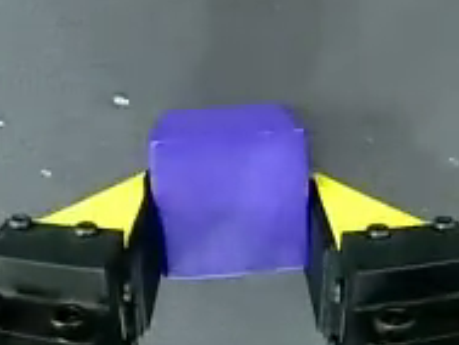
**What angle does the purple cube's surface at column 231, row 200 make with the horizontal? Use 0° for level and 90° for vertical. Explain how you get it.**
Normal (right, down, forward): (0.07, 0.32, -0.94)
Up: (0.08, 0.32, -0.95)
Result: 1°

